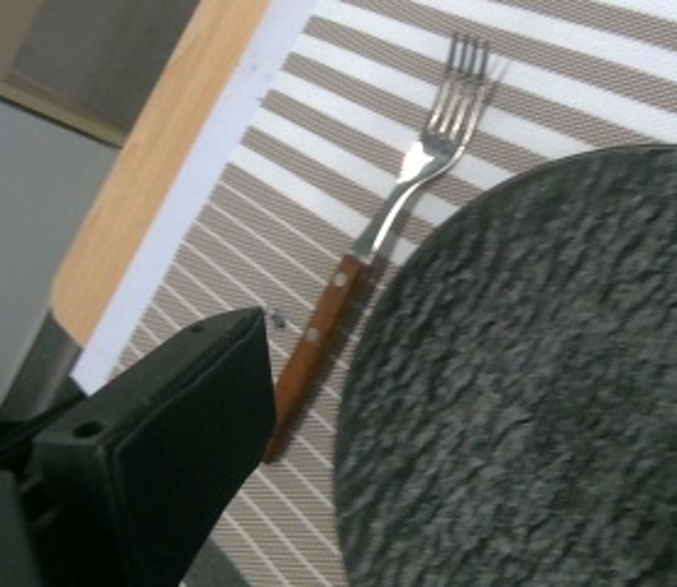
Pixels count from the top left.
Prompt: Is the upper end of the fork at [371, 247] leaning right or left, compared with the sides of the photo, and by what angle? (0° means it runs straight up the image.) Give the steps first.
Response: Ends: upper [493, 46]; lower [247, 453]
Result: 31 degrees right

